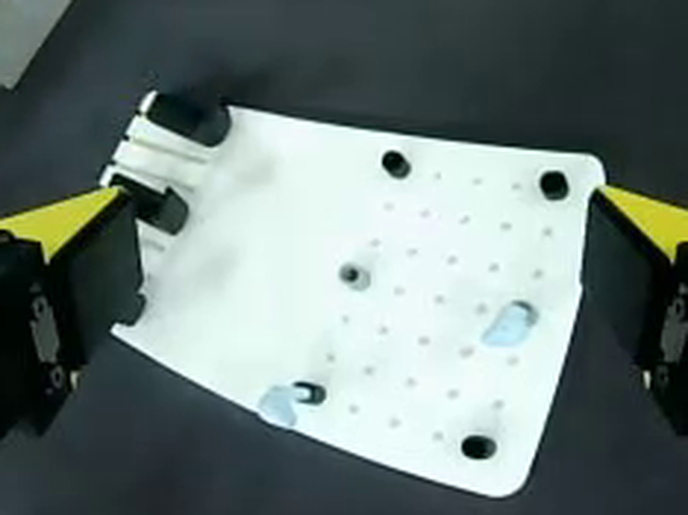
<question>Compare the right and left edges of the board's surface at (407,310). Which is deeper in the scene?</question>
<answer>left</answer>
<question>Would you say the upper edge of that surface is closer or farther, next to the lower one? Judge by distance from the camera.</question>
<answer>farther</answer>
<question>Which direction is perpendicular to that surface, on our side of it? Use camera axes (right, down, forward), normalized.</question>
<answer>x=-0.41, y=-0.31, z=-0.86</answer>
